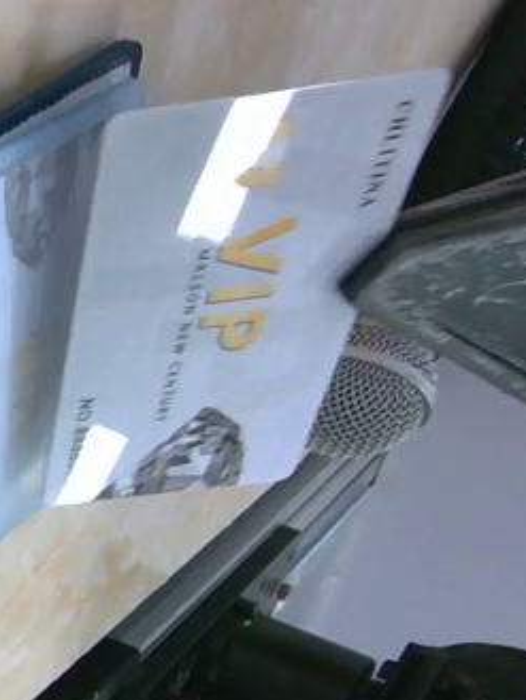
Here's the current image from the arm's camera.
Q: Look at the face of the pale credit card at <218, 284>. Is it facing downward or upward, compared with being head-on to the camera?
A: Down.
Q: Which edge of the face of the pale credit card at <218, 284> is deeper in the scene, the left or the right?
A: Right.
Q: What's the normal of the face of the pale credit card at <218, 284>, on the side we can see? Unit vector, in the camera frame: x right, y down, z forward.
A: (0.42, 0.50, -0.76)
